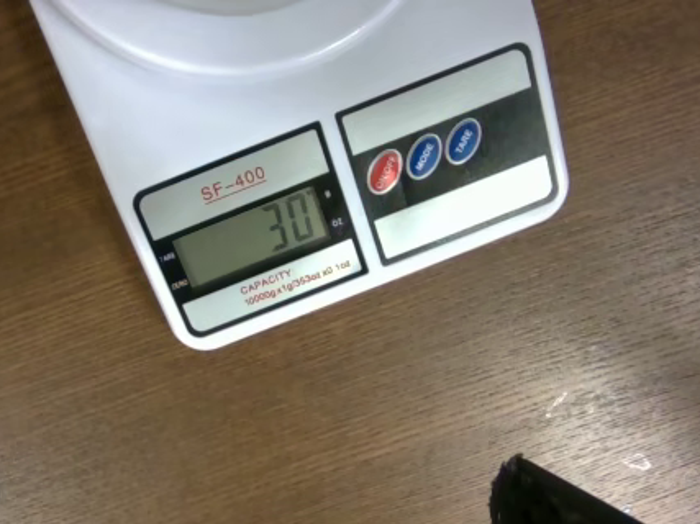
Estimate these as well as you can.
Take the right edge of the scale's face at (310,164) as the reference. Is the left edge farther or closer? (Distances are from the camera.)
closer

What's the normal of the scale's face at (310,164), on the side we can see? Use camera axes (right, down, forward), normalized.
[0.24, 0.19, -0.95]

